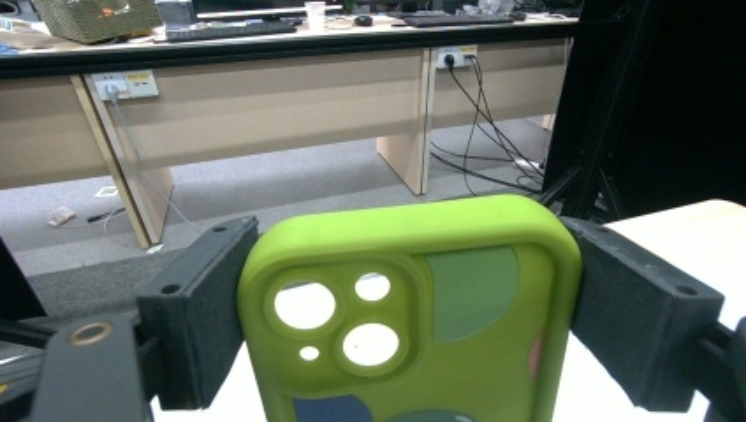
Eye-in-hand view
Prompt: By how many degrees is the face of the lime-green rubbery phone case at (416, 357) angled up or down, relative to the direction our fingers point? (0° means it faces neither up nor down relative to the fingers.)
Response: Down by 1°.

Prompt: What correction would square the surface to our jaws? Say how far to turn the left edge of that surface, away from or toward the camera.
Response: Turn it away from the camera by 3°.

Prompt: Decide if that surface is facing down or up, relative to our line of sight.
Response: Down.

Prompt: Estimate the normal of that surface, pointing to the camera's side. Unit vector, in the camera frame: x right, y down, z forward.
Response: [0.05, 0.31, -0.95]

